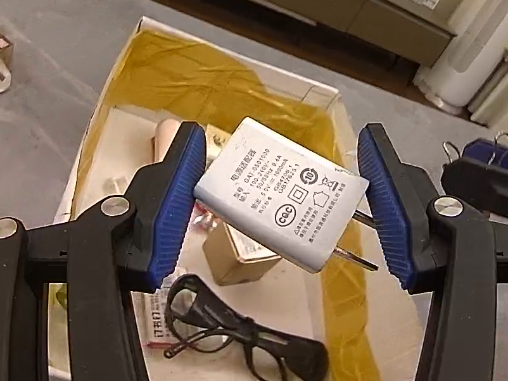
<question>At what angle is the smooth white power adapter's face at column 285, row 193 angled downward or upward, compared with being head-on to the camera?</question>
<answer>Up by 14°</answer>
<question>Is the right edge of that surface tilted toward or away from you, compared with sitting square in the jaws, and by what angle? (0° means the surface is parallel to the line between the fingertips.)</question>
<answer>Away by 3°</answer>
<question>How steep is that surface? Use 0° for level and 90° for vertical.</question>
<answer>33°</answer>
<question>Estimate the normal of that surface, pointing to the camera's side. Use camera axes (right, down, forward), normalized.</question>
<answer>[0.00, -0.25, -0.97]</answer>
